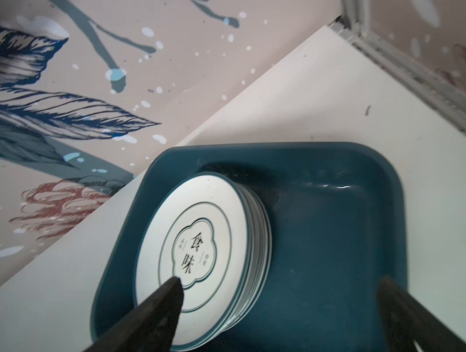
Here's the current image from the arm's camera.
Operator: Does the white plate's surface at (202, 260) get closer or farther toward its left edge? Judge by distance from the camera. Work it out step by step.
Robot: Normal (right, down, forward): x=-0.63, y=-0.35, z=-0.69
Result: farther
